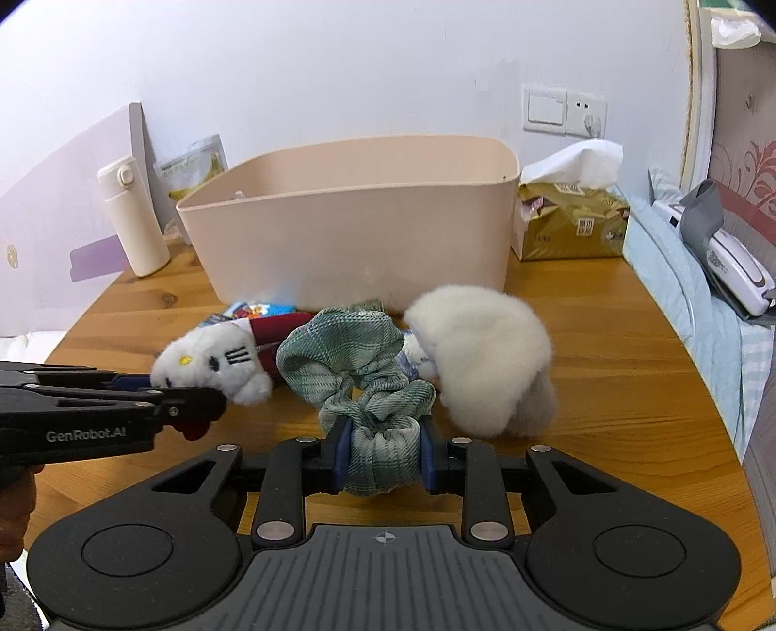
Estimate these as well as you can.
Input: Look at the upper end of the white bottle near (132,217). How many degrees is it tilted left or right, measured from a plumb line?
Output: 1° right.
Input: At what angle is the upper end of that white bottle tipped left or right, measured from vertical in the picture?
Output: 20° left.
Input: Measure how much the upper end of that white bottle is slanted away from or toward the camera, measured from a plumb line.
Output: 3° toward.
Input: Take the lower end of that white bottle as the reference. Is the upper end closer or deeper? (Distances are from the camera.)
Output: Closer.
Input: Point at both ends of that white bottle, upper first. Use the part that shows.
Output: (114,161) and (154,271)
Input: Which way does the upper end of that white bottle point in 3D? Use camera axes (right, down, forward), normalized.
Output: [-0.05, -0.77, -0.64]
